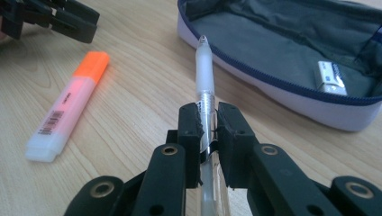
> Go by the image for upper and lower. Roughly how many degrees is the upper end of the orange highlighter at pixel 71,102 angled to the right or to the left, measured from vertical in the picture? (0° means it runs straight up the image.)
Right by 30°.
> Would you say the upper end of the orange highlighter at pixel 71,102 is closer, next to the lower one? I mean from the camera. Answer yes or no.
No.
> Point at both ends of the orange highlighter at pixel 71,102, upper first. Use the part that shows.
101,50 and 37,162
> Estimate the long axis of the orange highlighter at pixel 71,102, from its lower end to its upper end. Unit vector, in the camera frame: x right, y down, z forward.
(0.09, -0.80, 0.59)
